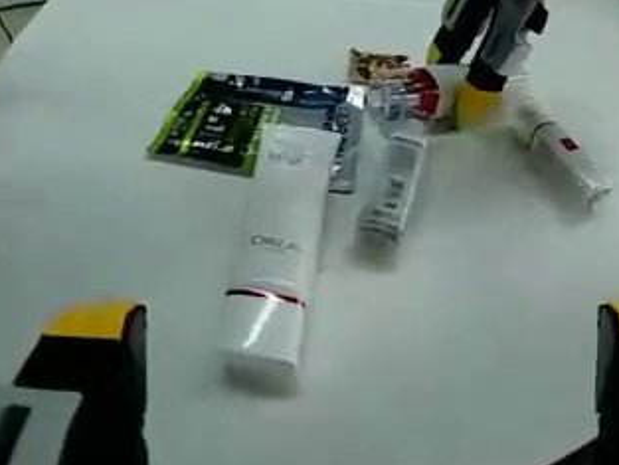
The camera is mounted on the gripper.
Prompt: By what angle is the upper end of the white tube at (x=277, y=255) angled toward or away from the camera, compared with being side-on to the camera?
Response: 41 degrees away

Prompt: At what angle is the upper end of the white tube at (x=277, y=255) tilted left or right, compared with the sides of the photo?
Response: 11 degrees right

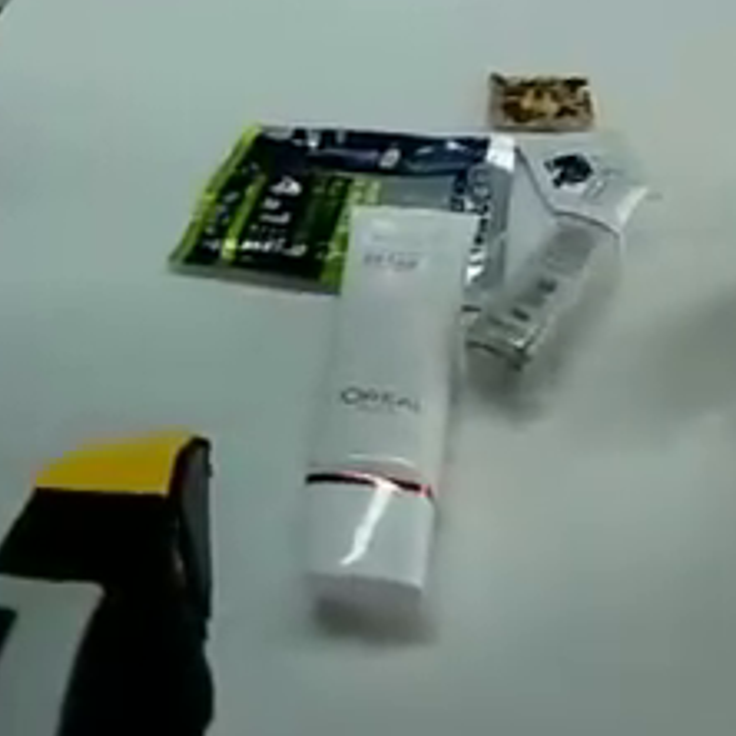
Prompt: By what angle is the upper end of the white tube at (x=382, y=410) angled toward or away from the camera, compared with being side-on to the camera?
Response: 41 degrees away

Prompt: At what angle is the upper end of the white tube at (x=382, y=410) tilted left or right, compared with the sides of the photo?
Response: 8 degrees right

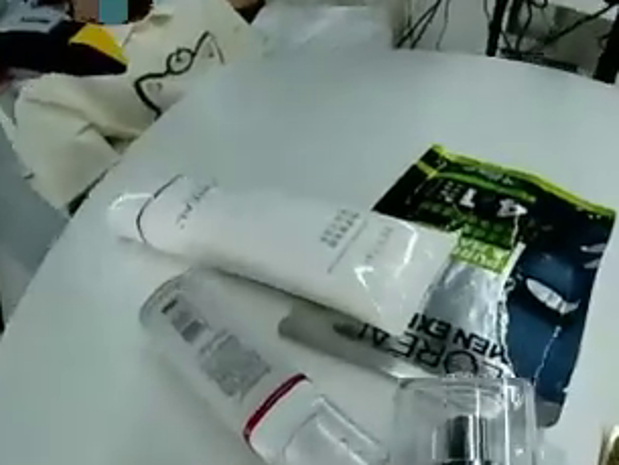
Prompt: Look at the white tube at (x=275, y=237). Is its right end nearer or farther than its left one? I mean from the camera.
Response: Nearer

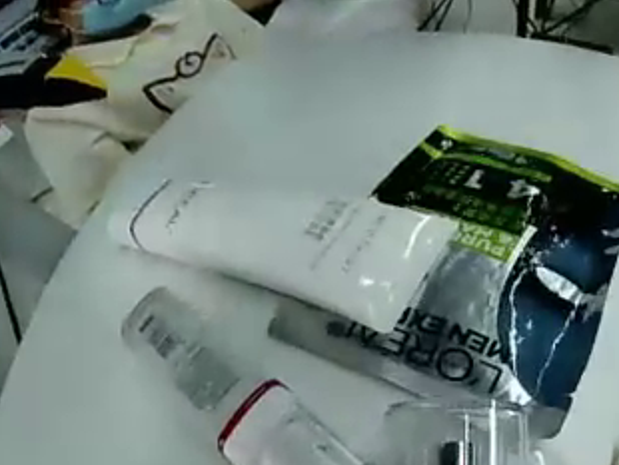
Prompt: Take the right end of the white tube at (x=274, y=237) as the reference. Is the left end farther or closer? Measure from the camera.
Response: Farther

